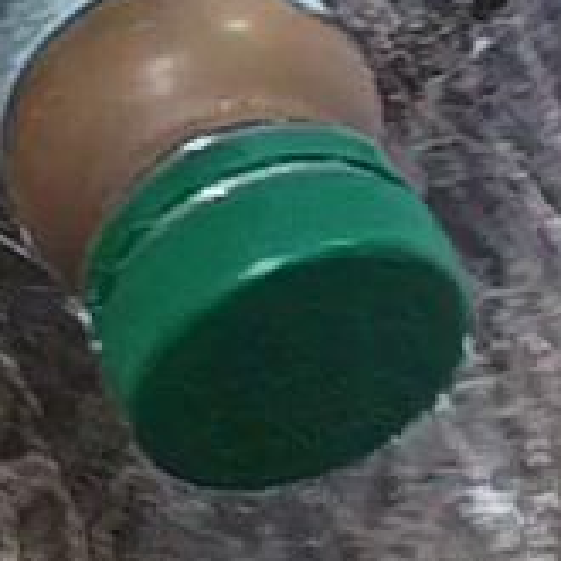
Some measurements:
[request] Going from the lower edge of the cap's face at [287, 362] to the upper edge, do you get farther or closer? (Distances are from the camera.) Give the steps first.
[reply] Normal (right, down, forward): x=0.31, y=0.68, z=-0.66
Result: Closer.
